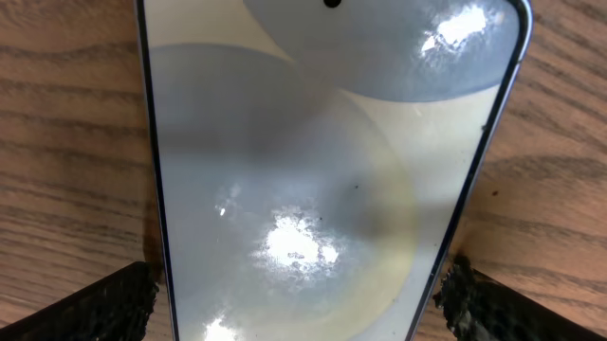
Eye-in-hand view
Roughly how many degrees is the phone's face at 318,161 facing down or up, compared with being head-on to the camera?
Down by 22°

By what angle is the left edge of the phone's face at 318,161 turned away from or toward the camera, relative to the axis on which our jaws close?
Away from the camera by 3°

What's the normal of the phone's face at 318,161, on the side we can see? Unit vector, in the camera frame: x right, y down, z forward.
(-0.05, 0.40, -0.91)

